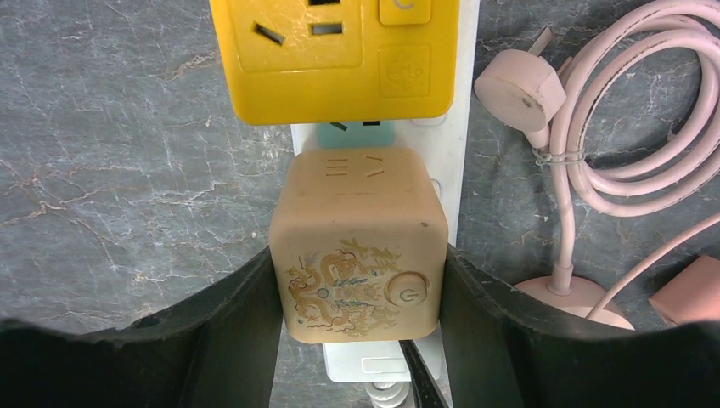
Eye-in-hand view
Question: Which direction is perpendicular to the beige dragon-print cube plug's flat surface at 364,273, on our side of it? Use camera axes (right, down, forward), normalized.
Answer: (0.04, 0.45, -0.89)

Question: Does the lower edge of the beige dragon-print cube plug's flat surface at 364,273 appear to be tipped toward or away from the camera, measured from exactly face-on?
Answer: away

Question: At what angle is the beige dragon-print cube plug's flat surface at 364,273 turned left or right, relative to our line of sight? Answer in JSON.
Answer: {"direction": "right", "degrees": 4}

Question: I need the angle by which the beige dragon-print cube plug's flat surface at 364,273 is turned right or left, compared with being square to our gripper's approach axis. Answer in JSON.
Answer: {"direction": "right", "degrees": 3}

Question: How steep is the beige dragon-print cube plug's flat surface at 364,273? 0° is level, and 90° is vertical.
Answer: 5°

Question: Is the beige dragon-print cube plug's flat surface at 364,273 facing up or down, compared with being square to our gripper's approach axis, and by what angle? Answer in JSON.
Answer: {"direction": "up", "degrees": 23}

